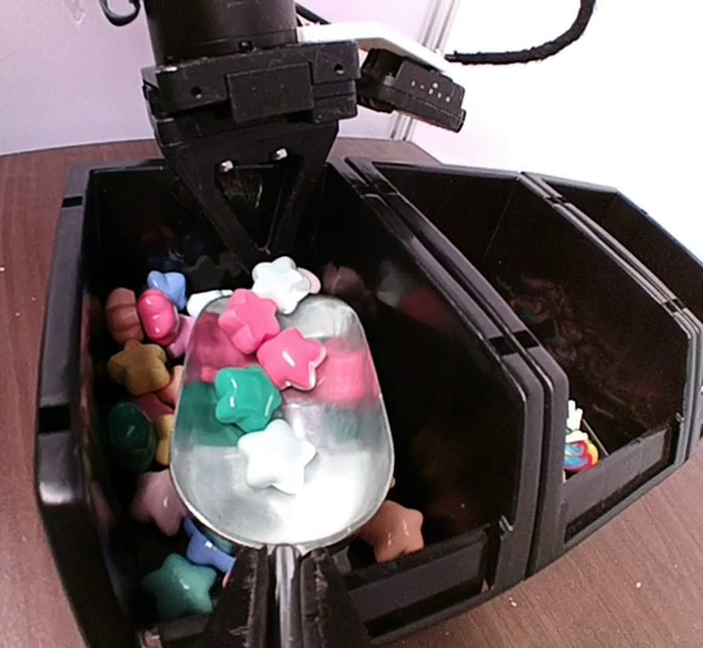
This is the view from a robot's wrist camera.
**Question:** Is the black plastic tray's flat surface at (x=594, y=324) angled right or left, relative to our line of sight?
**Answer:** Left

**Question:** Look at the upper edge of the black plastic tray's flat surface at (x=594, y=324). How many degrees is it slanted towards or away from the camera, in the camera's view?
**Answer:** 7 deg towards

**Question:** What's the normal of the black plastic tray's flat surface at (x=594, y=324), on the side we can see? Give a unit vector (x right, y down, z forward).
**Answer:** (-0.88, 0.10, -0.46)

